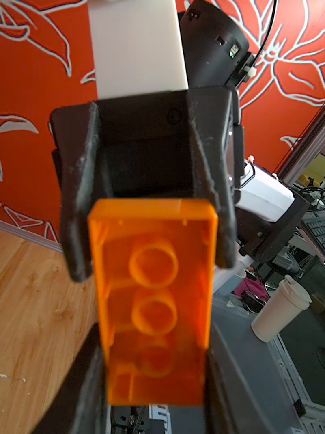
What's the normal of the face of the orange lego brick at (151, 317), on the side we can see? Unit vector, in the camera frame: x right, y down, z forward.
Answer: (0.04, 0.33, -0.94)
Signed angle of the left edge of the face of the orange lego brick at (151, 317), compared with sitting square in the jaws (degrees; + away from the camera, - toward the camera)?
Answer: 0
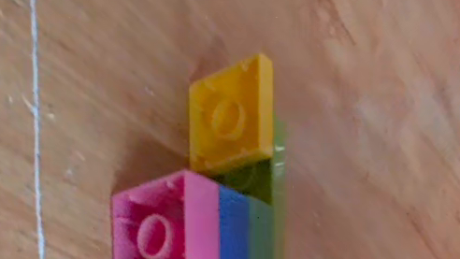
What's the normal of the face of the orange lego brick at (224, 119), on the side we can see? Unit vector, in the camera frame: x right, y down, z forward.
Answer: (-0.44, -0.29, -0.85)
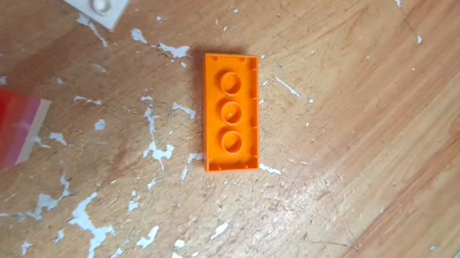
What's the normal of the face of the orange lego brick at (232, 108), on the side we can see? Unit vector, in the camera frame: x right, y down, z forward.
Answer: (0.22, 0.03, -0.98)
